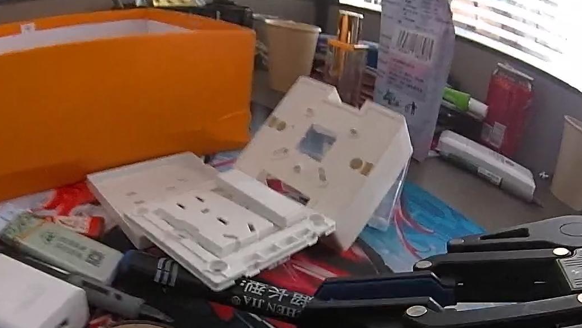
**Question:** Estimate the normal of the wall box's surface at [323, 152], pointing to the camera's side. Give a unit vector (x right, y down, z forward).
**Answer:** x=-0.34, y=-0.46, z=-0.82

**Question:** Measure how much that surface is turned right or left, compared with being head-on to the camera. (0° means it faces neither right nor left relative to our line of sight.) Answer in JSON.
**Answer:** {"direction": "left", "degrees": 18}

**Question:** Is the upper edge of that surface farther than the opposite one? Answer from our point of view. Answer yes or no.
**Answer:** Yes

